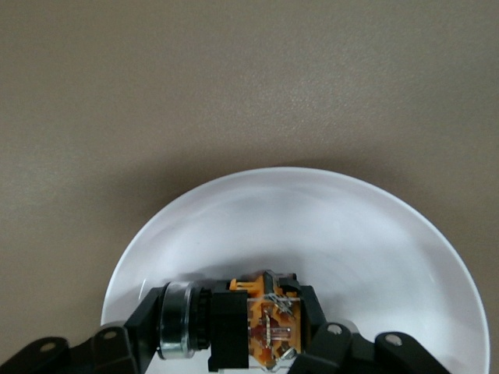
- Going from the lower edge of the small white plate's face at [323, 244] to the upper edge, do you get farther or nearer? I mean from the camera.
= Nearer
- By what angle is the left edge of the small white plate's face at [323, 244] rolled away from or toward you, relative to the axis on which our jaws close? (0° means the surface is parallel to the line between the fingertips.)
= Away by 6°
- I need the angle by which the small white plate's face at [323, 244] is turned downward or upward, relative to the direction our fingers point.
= Down by 6°
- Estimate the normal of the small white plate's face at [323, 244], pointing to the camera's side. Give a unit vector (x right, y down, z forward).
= (-0.09, 0.21, -0.97)
